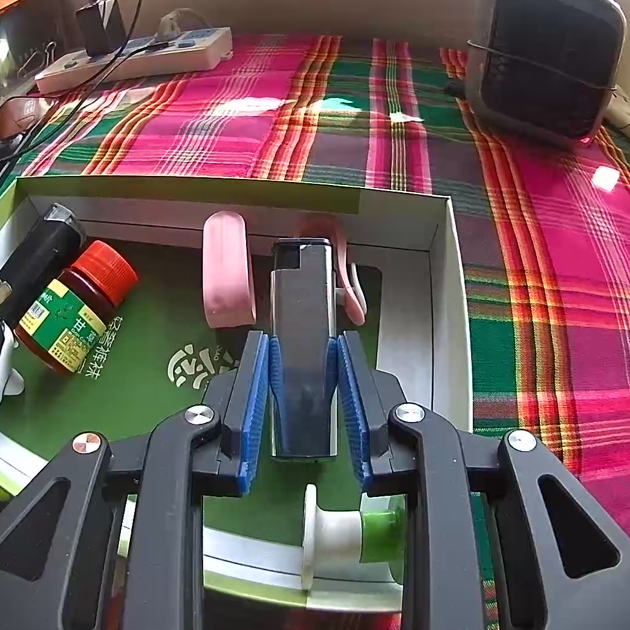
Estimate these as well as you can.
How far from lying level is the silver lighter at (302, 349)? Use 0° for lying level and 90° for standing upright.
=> 19 degrees
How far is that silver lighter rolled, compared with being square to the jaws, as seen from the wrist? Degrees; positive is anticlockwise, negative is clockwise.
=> 0
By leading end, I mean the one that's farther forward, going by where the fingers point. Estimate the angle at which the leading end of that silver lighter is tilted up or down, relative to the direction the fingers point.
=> Up by 53 degrees
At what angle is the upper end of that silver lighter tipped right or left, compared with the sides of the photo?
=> 0 degrees
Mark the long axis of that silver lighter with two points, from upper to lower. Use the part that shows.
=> (302, 237) and (302, 459)
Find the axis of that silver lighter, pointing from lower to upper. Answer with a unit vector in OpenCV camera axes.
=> [-0.01, -0.98, 0.20]
